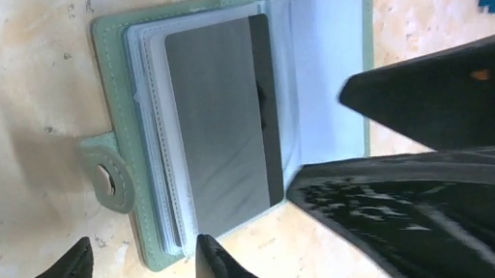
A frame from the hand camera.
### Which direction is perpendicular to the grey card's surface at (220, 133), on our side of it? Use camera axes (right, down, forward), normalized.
[0.73, 0.07, -0.68]

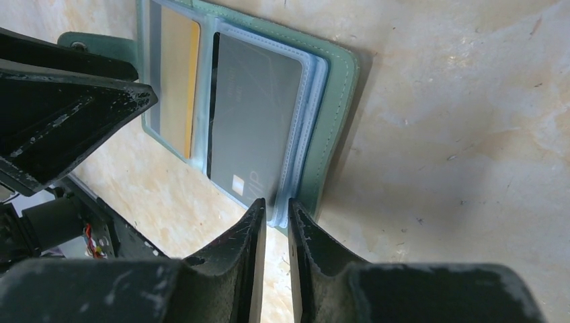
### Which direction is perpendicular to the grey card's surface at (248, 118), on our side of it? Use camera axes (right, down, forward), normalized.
[-0.61, 0.28, -0.74]

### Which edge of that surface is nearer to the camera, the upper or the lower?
Upper

